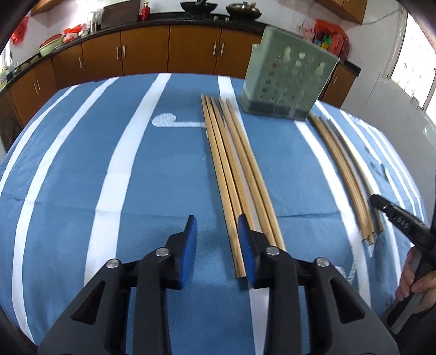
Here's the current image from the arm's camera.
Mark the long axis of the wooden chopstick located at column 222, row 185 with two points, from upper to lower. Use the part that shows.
column 202, row 94 and column 242, row 276
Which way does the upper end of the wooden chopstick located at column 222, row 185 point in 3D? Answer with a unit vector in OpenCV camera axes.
x=-0.16, y=-0.80, z=0.57
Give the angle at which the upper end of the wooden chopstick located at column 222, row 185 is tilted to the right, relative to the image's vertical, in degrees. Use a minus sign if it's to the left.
-12
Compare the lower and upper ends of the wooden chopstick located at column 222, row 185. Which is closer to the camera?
the lower end
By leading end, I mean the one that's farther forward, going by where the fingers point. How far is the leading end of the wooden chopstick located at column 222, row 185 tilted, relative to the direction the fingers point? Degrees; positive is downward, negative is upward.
-39
